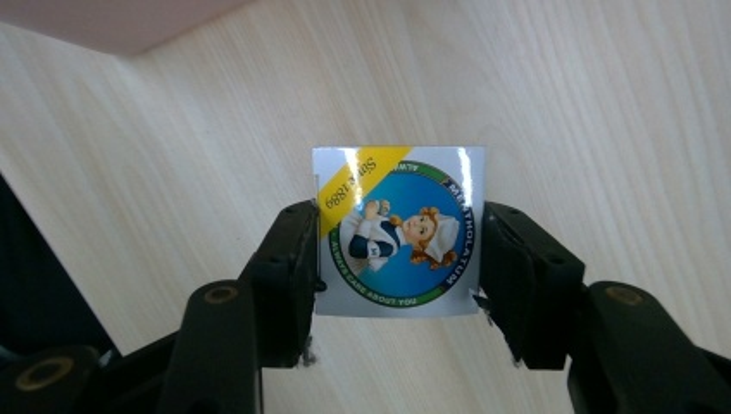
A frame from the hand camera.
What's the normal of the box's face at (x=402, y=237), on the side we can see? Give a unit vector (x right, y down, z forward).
x=-0.05, y=0.08, z=-1.00
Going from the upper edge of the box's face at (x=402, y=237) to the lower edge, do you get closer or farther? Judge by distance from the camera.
Farther
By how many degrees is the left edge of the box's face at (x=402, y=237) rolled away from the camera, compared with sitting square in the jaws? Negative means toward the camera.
3
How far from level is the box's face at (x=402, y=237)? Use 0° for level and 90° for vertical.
8°
